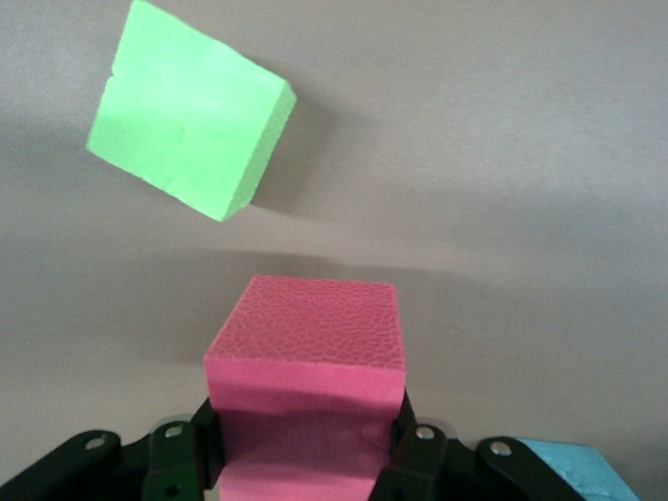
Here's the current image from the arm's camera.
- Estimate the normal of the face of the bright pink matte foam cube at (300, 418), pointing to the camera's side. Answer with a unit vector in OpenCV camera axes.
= (-0.07, 0.33, -0.94)
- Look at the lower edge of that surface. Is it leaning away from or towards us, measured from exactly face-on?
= away
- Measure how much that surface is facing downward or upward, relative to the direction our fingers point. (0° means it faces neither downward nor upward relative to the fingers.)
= 15 degrees down
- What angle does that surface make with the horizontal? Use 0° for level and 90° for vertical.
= 7 degrees
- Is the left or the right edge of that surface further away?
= left
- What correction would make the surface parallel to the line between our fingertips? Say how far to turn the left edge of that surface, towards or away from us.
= turn it 4 degrees towards us
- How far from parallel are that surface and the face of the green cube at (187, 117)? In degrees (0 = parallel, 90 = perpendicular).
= 7 degrees
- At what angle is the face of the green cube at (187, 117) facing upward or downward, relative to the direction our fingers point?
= 10 degrees down
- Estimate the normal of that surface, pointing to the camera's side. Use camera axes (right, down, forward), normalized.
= (0.00, 0.24, -0.97)
